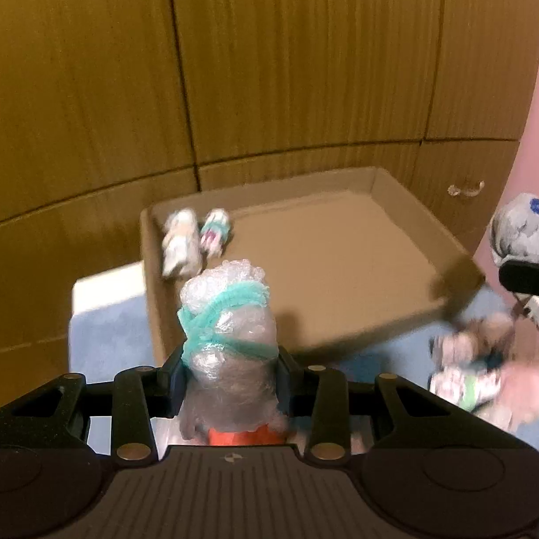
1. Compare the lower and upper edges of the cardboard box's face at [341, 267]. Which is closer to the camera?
lower
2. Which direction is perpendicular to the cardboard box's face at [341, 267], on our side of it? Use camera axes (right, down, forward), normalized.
(0.02, -0.66, -0.75)
